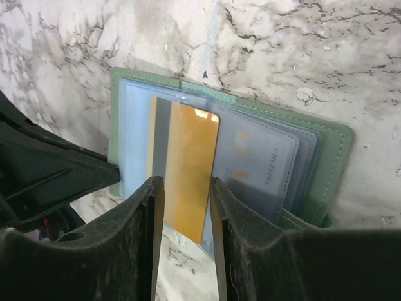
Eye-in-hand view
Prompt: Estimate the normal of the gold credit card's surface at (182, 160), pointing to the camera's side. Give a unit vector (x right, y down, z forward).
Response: (-0.63, 0.18, -0.76)

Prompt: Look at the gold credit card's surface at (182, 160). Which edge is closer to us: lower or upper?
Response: Upper.

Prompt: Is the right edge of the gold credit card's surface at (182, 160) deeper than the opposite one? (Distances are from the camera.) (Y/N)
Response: N

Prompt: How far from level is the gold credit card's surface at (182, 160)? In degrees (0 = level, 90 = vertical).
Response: 4 degrees.

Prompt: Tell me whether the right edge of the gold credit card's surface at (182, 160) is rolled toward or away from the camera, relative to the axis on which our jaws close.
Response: Toward.

